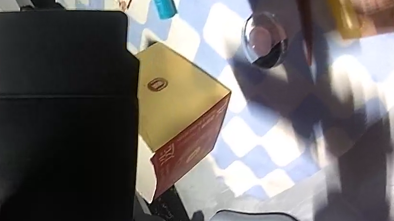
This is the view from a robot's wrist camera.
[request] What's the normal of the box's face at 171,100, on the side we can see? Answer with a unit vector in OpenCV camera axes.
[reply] (0.18, -0.64, -0.75)
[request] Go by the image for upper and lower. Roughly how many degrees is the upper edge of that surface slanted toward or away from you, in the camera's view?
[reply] 42° away.
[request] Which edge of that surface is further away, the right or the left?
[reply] Right.
